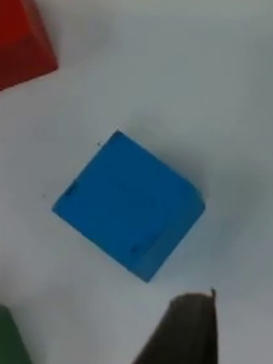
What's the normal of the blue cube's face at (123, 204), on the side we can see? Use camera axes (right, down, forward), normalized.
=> (-0.17, -0.27, -0.95)
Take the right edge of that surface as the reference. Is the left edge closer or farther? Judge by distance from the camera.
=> Farther.
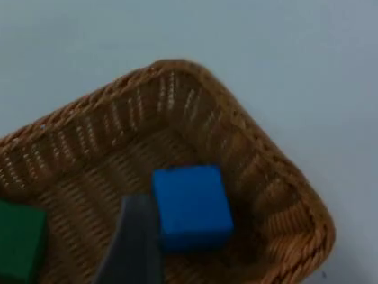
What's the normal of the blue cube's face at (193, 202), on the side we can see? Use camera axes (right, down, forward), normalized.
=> (0.14, -0.44, -0.89)
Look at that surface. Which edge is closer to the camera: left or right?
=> Left.
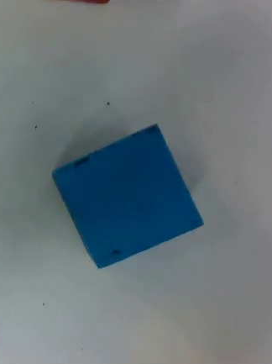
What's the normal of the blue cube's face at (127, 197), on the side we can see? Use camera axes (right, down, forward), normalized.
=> (0.19, -0.05, -0.98)
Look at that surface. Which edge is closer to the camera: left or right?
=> Left.
